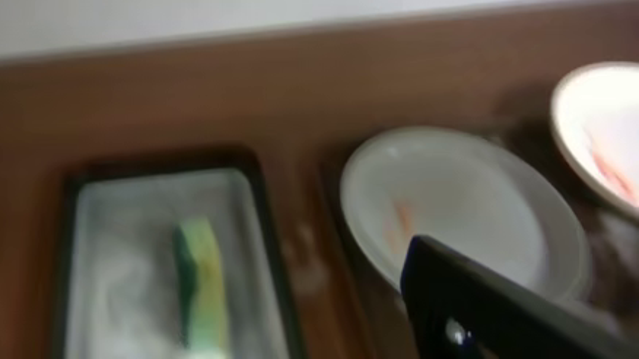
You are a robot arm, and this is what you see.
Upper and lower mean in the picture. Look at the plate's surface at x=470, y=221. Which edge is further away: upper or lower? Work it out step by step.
Normal (right, down, forward): x=0.14, y=-0.57, z=-0.81
Result: Upper

